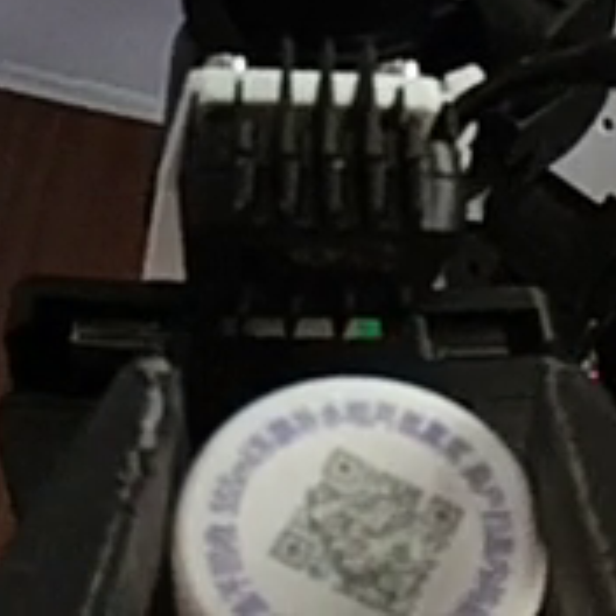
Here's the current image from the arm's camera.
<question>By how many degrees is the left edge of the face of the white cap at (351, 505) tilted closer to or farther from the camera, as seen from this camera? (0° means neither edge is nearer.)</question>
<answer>8 deg closer to the camera</answer>
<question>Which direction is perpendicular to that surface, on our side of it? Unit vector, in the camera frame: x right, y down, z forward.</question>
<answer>[0.10, -0.26, -0.96]</answer>
